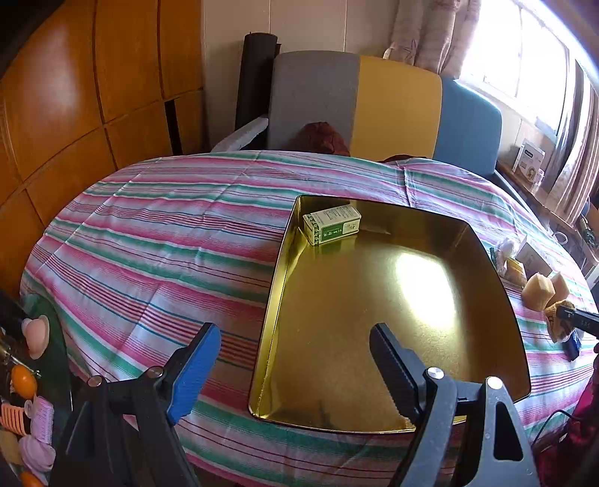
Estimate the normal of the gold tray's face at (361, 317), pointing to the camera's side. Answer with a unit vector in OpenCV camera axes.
[0.04, -0.73, -0.68]
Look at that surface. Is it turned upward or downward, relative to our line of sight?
Up.
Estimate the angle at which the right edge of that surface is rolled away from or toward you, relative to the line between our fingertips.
0 degrees.
